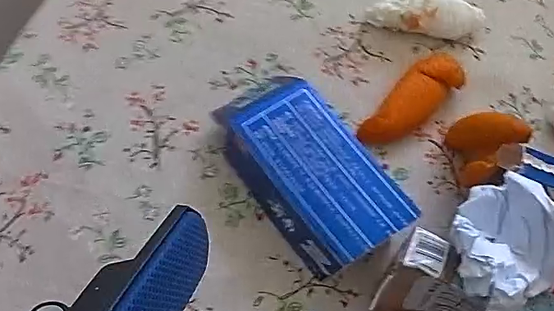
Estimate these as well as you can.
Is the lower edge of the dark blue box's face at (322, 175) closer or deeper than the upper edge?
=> closer
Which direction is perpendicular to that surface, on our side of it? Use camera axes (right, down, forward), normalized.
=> x=0.06, y=-0.40, z=-0.91
